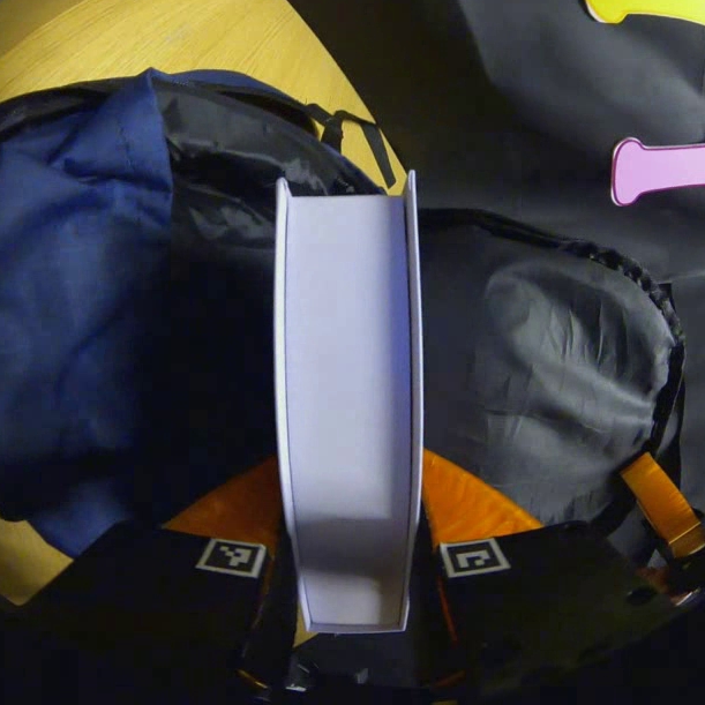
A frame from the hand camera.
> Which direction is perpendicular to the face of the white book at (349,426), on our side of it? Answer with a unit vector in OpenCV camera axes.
x=-0.02, y=0.06, z=-1.00
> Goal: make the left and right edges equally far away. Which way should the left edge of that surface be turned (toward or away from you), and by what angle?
Turn it 1 degree toward me.
